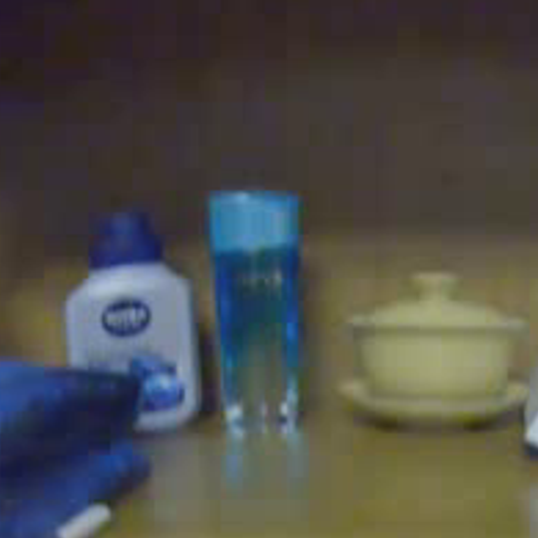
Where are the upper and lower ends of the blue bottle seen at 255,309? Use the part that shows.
249,188 and 265,434
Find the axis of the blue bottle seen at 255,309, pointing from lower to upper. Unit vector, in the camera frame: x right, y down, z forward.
[-0.07, -0.99, -0.15]
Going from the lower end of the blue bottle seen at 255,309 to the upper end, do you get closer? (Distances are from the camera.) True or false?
true
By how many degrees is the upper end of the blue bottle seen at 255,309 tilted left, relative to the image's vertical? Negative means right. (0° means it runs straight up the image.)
4
